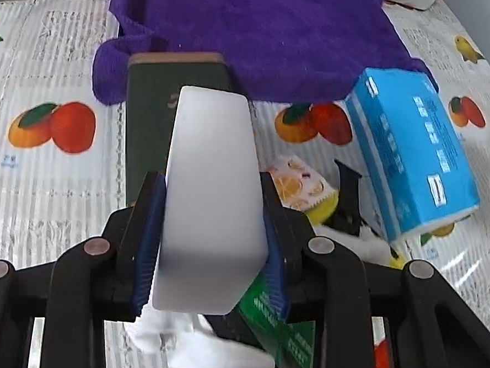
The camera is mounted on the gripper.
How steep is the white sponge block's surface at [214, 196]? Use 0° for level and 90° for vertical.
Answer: 8 degrees.
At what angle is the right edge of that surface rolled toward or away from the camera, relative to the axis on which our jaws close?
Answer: 3 degrees away.
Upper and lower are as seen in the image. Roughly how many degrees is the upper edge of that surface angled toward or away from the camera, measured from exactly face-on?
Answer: 26 degrees away.
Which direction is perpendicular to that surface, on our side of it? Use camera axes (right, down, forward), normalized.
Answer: (0.15, -0.47, -0.87)
